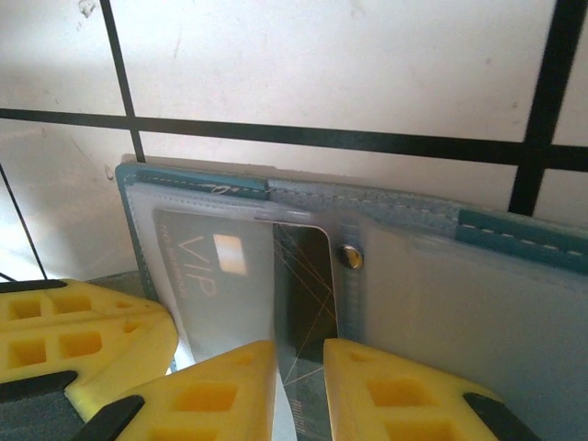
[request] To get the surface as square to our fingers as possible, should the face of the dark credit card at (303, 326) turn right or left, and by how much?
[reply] Turn it 28 degrees right.
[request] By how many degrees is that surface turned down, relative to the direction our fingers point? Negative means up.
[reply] -2
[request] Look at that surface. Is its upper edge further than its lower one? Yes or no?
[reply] No.
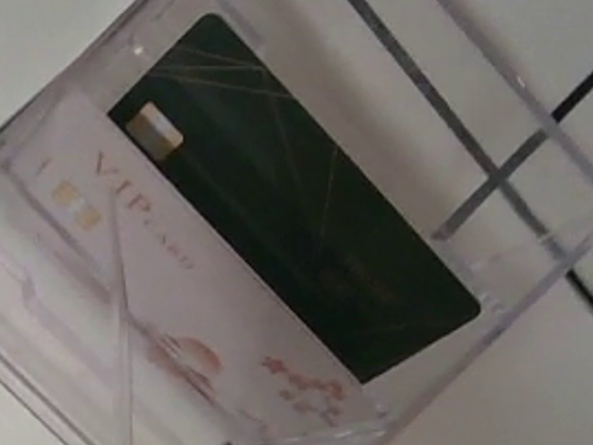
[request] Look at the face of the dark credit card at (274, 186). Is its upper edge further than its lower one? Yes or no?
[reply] No.
